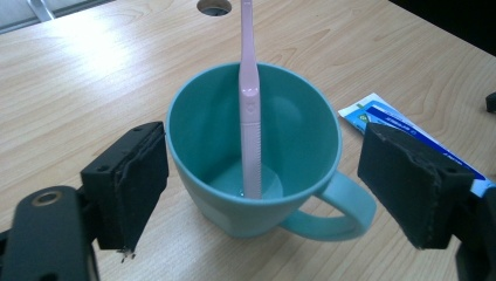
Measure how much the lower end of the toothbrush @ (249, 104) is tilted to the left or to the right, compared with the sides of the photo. 2° right.
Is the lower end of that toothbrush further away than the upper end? Yep.
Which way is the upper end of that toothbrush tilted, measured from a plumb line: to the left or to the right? Left.
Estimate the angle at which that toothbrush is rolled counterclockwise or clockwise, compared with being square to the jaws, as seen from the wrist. 2° CCW.
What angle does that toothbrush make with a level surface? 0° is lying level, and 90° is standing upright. 51°.
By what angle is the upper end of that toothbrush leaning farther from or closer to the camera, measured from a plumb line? 38° farther.
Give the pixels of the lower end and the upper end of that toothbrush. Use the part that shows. (253, 198) and (245, 0)
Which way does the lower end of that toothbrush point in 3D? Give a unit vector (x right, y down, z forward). (0.04, 0.94, 0.33)
